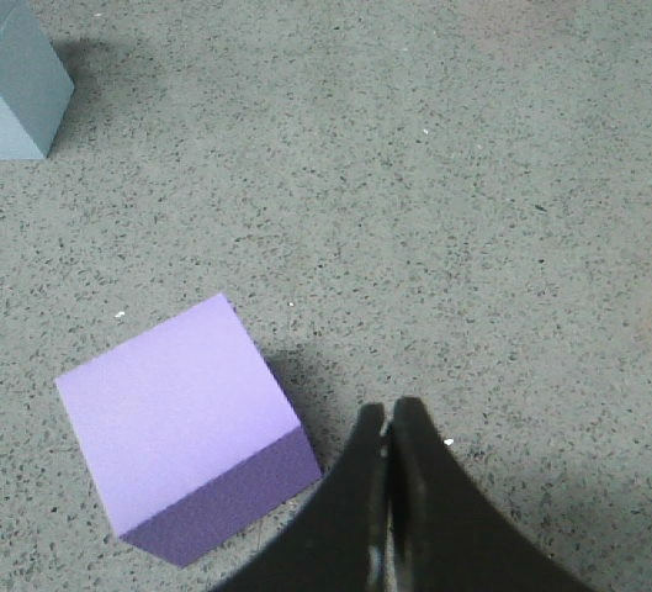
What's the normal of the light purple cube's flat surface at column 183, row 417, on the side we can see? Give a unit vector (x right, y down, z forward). (-0.09, -0.51, -0.85)
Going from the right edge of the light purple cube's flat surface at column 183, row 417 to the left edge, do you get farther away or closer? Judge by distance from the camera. Farther away.
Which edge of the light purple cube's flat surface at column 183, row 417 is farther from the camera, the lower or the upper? Upper.
